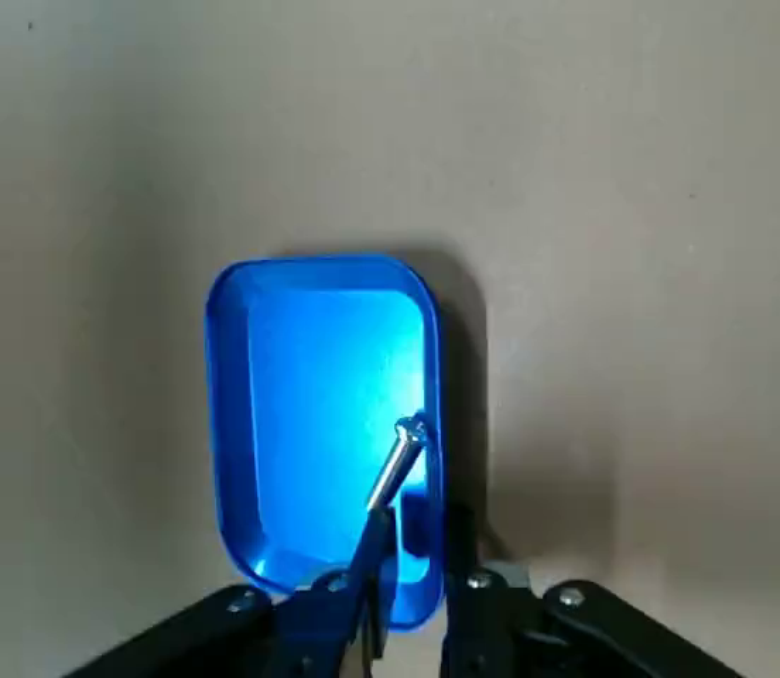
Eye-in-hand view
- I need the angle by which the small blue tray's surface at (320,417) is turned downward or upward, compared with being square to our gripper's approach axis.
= 0 deg
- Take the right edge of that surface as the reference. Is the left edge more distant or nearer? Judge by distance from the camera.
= more distant
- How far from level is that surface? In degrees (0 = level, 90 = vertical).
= 4 deg
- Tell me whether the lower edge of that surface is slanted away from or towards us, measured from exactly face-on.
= away
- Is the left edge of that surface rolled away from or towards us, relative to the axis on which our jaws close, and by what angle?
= away by 24 deg
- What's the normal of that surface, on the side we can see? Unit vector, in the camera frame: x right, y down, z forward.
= (-0.51, 0.10, -0.85)
